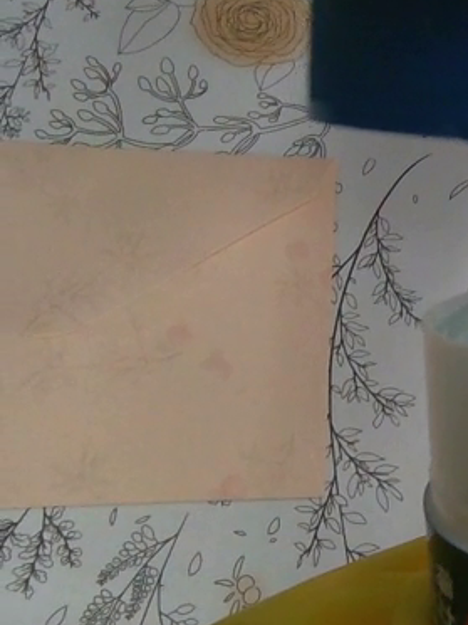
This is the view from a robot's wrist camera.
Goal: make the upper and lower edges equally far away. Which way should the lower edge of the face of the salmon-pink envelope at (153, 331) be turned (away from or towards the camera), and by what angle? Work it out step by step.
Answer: Normal (right, down, forward): (-0.21, -0.22, -0.95)
Result: Turn it away from the camera by 12°.
